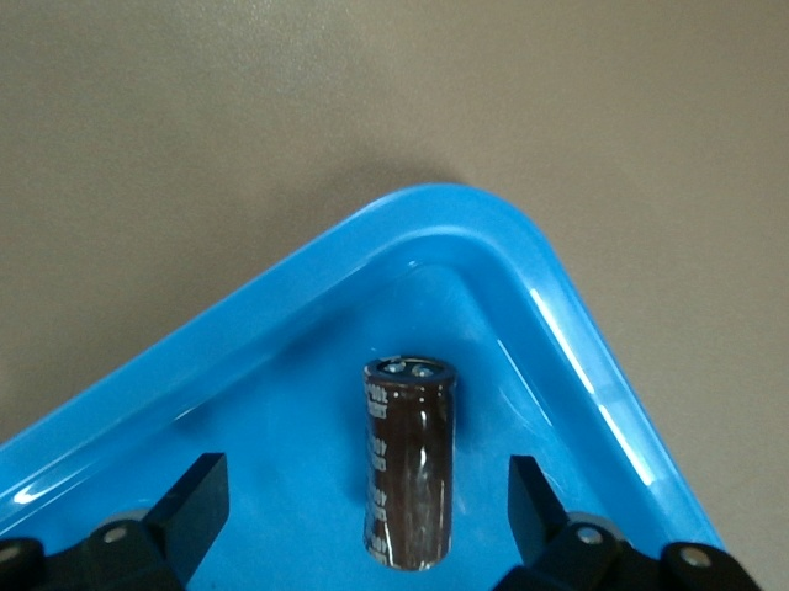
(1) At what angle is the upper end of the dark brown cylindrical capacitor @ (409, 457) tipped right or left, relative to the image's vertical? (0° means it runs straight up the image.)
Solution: Right by 1 degree
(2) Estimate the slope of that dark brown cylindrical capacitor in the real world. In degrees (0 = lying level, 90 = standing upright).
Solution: 3 degrees
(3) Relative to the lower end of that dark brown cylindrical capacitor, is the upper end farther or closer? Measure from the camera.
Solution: Closer
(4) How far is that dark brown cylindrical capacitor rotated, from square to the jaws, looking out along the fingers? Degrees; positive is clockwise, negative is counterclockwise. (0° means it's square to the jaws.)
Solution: 1
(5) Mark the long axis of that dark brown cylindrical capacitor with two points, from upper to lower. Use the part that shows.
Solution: (410, 358) and (407, 569)
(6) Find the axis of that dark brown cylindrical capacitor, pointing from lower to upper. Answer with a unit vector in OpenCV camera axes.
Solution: [0.00, -0.98, -0.19]
